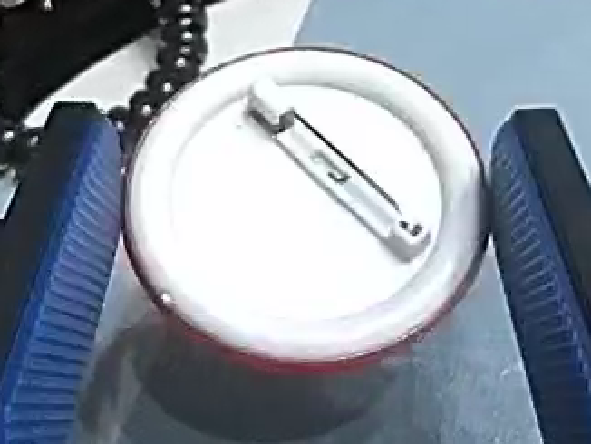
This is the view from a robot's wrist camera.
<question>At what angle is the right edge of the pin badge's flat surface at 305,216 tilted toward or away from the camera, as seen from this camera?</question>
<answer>away by 1 deg</answer>
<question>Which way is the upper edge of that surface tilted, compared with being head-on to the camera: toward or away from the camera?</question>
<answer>away</answer>
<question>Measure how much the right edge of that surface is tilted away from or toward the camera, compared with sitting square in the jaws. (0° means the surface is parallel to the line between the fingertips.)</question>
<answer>away by 1 deg</answer>
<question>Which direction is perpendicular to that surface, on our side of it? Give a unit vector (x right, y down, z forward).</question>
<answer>x=0.01, y=-0.37, z=-0.93</answer>
